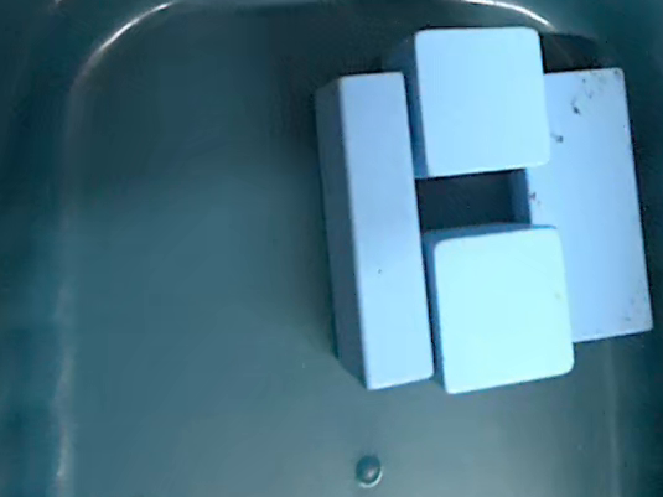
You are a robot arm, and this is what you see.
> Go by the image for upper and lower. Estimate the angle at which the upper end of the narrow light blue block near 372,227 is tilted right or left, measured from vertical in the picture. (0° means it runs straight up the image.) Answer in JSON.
{"direction": "left", "degrees": 6}
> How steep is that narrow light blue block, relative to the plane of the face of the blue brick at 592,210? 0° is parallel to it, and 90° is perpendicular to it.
0°
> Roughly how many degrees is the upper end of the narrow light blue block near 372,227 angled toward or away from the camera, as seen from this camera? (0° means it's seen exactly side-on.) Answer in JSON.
{"direction": "toward", "degrees": 3}
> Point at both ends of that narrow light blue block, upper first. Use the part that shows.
357,76 and 388,387
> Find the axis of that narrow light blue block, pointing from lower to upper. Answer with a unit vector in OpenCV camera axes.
[-0.11, -0.99, -0.06]
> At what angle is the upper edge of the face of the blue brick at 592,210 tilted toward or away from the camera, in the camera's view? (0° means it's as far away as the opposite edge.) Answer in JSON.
{"direction": "none", "degrees": 0}
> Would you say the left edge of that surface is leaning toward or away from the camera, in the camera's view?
Toward
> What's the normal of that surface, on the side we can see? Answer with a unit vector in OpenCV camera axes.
[0.14, 0.05, -0.99]
